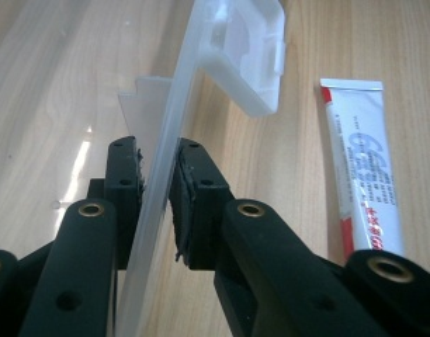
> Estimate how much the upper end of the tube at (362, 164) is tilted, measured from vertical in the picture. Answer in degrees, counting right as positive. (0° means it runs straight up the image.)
-6
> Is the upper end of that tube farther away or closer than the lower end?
farther away
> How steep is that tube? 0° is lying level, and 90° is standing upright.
5 deg
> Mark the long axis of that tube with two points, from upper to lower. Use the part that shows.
(352, 71) and (372, 259)
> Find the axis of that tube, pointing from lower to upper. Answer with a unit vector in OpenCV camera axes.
x=0.14, y=-0.84, z=0.53
